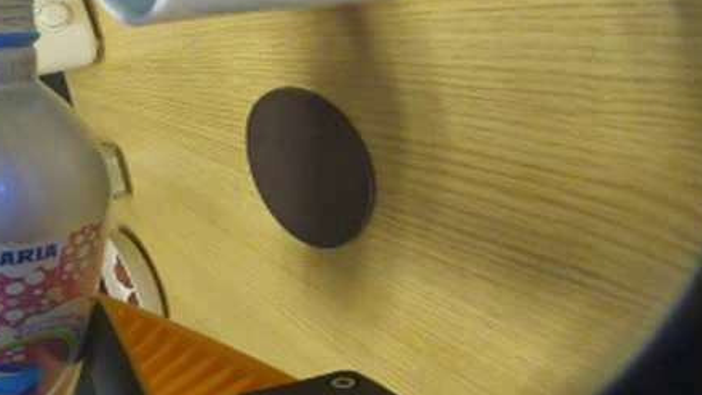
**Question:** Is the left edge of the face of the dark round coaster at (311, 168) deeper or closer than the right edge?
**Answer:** deeper

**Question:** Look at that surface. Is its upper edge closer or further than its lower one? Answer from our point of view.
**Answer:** closer

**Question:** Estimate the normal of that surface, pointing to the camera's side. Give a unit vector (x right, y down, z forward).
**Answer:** x=-0.75, y=0.29, z=-0.60

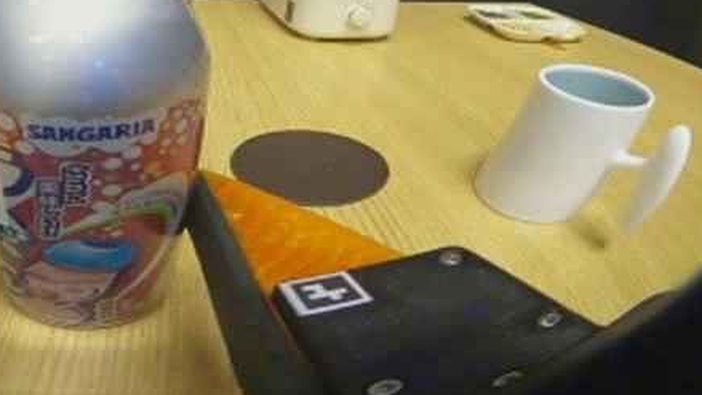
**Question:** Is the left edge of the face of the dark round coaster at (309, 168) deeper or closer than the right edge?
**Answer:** closer

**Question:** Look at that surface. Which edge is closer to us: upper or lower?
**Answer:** lower

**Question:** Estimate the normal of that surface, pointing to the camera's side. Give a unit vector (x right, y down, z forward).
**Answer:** x=0.26, y=-0.78, z=-0.58

